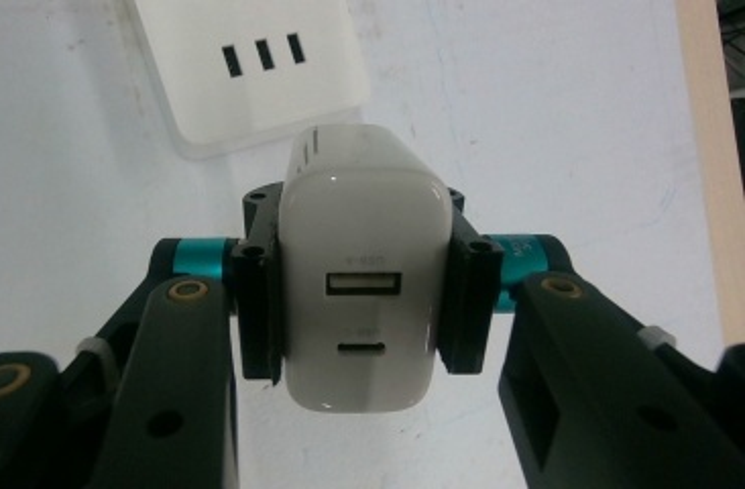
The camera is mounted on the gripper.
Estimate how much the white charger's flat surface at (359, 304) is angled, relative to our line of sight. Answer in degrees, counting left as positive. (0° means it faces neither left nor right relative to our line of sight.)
-6

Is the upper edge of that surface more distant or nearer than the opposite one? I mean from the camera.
nearer

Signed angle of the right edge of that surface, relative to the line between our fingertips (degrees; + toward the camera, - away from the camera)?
0

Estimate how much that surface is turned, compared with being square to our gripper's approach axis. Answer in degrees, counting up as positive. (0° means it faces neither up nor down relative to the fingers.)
-4

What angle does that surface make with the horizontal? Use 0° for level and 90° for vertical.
29 degrees

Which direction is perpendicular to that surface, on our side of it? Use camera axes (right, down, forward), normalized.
x=0.12, y=0.37, z=-0.92

